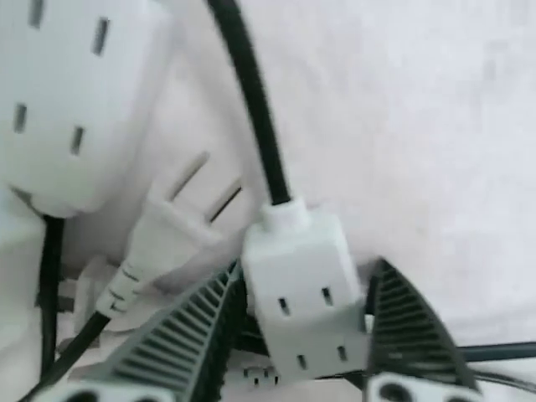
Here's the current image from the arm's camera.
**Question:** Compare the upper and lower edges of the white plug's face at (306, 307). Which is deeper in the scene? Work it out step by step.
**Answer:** Normal (right, down, forward): (-0.01, 0.43, -0.90)
Result: Lower

